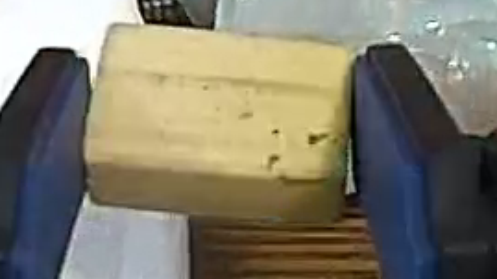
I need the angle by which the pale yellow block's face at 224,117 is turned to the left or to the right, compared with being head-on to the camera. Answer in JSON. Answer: {"direction": "right", "degrees": 5}
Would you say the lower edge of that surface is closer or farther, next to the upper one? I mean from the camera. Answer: closer
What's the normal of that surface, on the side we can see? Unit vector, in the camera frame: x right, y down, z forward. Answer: [0.08, -0.61, -0.79]
